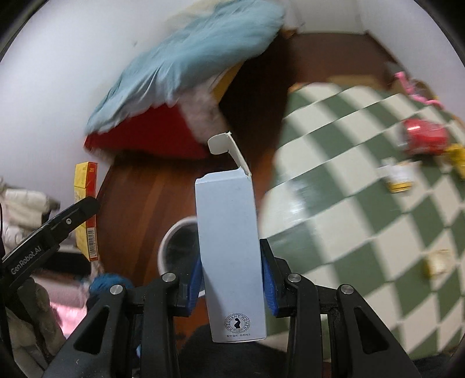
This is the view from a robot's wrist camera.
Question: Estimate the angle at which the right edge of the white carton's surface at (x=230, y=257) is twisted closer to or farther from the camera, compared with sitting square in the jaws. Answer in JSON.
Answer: {"direction": "closer", "degrees": 4}

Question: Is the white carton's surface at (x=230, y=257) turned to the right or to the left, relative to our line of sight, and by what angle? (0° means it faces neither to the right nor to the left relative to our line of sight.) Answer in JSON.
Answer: {"direction": "left", "degrees": 4}

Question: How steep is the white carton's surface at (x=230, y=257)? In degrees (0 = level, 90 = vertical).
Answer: 25°

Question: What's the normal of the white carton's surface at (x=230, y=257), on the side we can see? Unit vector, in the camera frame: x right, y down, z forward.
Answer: (-0.06, -0.25, -0.97)

